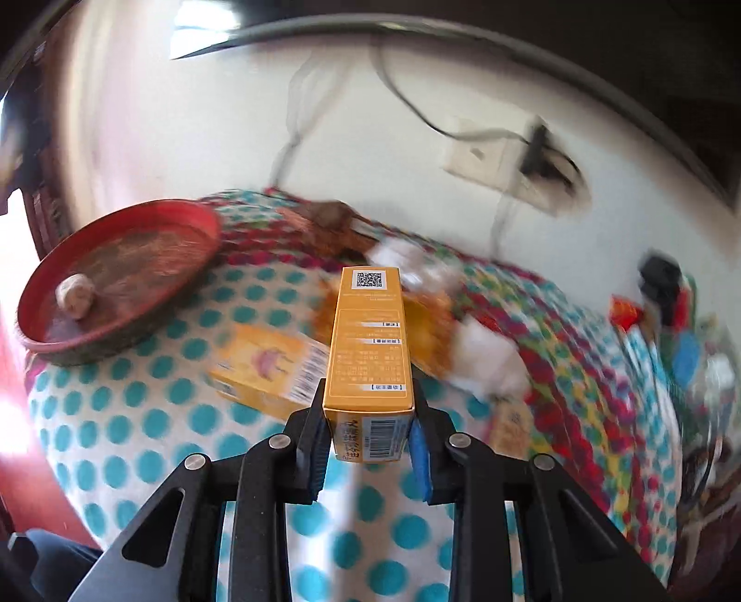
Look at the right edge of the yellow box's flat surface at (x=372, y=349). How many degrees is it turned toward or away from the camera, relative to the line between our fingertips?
1 degree away from the camera
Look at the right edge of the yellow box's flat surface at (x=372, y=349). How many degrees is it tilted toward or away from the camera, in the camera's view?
2 degrees away from the camera
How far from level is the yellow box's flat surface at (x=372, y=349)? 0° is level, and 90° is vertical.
8 degrees
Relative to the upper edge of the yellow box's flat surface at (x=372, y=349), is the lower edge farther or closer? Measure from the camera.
closer
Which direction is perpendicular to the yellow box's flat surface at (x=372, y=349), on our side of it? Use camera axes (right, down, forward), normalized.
(0.02, -0.79, -0.62)
